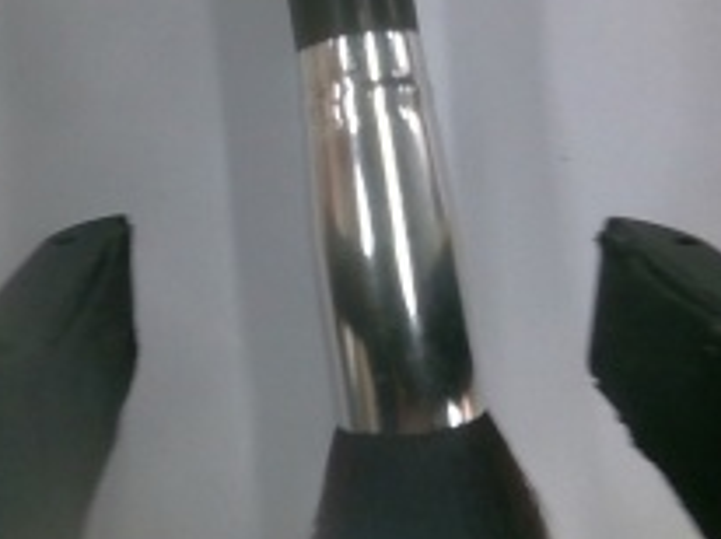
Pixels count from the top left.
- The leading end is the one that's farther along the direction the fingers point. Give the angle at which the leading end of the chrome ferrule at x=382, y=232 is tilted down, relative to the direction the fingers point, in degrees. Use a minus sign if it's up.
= -68
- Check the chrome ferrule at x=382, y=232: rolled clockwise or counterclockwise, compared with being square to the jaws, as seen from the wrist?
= Counterclockwise.
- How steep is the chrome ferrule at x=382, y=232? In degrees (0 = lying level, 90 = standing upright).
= 4°.
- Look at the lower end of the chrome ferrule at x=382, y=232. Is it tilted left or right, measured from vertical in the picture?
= Right.
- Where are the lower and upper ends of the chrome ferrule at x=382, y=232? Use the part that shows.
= x=413, y=433 and x=352, y=34
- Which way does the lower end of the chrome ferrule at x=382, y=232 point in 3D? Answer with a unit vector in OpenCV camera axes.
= (0.15, 0.99, 0.01)
